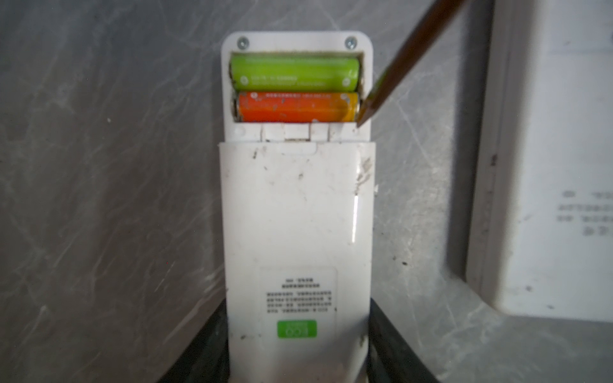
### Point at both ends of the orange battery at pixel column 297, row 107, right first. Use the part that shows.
column 358, row 106 and column 236, row 109

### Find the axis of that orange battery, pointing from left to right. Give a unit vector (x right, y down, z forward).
x=1.00, y=-0.02, z=0.02

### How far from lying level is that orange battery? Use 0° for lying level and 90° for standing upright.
4°

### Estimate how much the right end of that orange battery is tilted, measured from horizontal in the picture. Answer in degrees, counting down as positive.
-1

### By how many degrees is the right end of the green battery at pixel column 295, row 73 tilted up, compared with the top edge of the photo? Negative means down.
-3

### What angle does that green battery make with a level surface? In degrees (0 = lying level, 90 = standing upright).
5°

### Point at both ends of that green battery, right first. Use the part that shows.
column 358, row 76 and column 230, row 71

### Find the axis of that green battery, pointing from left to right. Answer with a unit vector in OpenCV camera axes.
x=1.00, y=0.03, z=0.05

